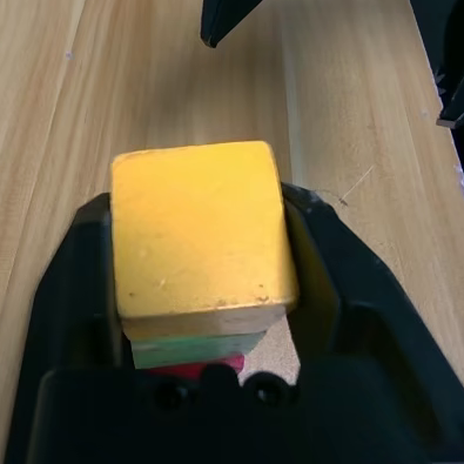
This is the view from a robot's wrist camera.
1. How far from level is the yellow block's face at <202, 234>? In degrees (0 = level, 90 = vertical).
4°
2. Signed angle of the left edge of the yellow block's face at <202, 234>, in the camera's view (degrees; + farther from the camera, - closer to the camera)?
-5
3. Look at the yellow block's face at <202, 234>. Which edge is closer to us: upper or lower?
the lower edge
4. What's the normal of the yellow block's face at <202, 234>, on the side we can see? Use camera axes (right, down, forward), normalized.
[0.14, -0.37, -0.92]
